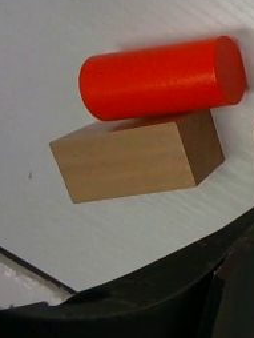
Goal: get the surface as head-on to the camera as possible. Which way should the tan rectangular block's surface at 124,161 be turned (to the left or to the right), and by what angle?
turn it right by 33°

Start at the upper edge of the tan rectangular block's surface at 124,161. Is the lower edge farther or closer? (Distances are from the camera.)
farther

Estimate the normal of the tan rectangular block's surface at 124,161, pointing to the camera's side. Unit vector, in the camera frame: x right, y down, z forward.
x=-0.51, y=0.36, z=-0.78

